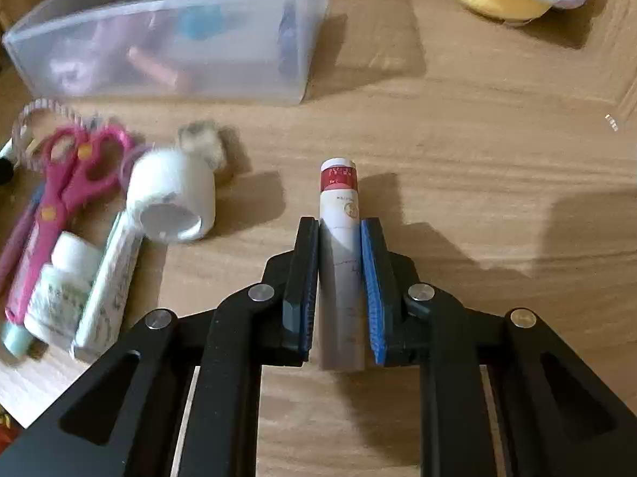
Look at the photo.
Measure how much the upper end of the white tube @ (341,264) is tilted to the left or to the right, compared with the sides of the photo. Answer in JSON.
{"direction": "left", "degrees": 1}
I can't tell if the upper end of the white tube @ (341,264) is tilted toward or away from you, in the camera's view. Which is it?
away
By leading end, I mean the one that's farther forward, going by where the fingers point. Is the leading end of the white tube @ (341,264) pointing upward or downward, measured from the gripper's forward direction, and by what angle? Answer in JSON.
{"direction": "up", "degrees": 41}
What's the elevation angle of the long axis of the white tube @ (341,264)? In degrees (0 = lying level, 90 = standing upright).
8 deg
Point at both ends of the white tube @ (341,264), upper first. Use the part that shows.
(339,158) and (342,370)
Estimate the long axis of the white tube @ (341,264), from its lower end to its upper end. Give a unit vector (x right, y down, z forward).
x=0.01, y=-0.95, z=0.32
